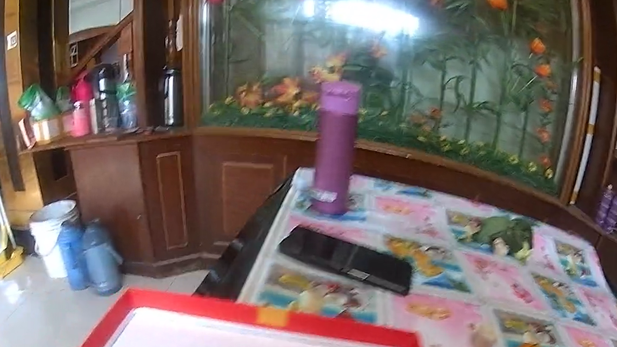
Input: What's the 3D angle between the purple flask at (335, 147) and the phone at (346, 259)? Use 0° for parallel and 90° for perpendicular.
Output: 87 degrees
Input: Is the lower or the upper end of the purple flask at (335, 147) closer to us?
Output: upper
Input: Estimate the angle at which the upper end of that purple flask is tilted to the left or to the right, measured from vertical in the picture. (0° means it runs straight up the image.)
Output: 5 degrees right
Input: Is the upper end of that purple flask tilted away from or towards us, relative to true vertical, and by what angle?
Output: 2 degrees towards
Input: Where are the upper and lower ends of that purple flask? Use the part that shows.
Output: (340, 80) and (328, 214)
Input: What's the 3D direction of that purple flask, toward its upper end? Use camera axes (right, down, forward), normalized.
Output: [0.08, -0.95, -0.29]
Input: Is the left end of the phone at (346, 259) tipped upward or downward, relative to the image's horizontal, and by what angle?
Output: 19 degrees up
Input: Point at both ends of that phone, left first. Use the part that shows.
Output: (281, 237) and (411, 282)
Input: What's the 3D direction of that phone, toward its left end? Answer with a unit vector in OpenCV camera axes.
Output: [-0.94, -0.22, 0.27]
